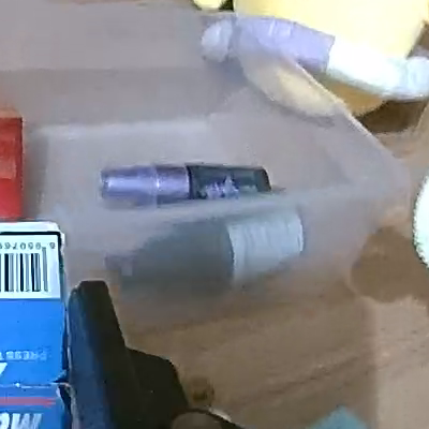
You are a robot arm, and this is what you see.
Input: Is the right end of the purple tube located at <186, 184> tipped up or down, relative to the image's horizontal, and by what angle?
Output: 3° up
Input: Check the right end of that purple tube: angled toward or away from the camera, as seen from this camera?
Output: away from the camera
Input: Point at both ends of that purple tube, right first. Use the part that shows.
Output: <271, 180> and <101, 188>
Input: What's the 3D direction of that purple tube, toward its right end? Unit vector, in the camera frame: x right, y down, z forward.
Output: [0.96, -0.05, 0.29]
